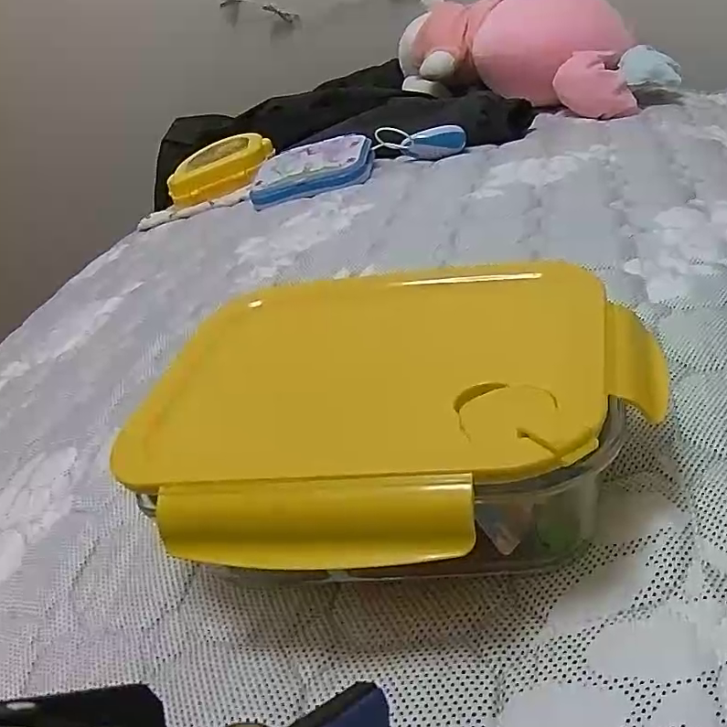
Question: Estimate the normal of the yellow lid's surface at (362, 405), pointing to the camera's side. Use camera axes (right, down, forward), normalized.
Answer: (-0.24, -0.83, -0.50)

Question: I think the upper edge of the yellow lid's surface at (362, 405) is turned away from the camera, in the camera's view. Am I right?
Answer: yes

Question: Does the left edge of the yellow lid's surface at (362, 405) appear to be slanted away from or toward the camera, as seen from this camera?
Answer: away

